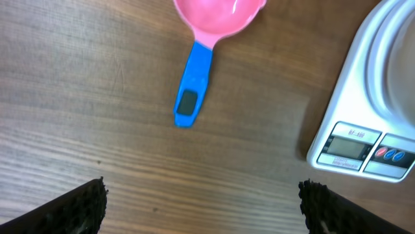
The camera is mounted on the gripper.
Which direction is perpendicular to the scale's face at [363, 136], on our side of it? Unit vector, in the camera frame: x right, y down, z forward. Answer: [0.16, 0.34, -0.93]
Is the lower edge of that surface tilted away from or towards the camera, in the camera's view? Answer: away
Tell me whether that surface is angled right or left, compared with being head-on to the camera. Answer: right
